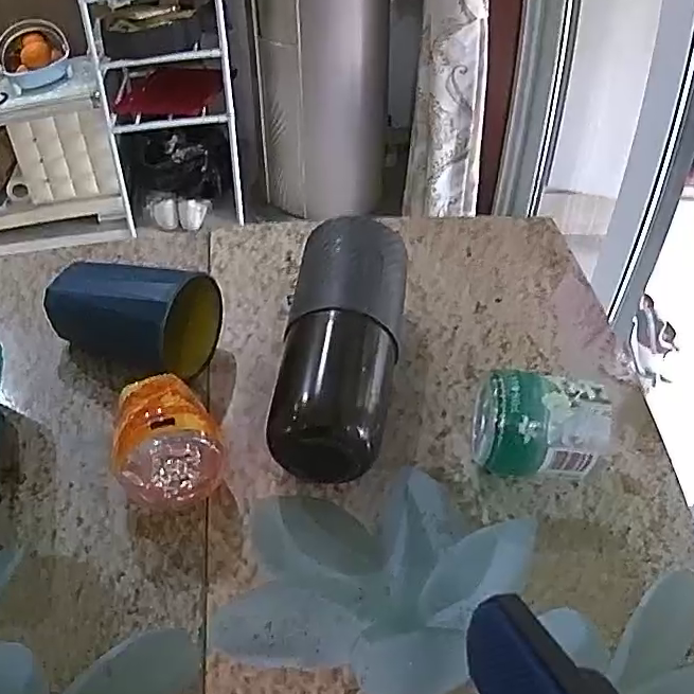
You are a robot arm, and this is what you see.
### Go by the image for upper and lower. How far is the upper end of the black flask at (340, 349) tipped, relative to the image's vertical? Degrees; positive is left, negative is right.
-10

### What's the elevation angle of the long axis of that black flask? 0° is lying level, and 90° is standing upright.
10°.

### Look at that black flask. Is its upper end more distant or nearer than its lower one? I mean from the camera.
More distant.

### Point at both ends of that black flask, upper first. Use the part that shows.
(362, 216) and (314, 482)

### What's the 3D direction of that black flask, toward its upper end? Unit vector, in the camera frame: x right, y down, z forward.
(0.15, -0.82, 0.55)

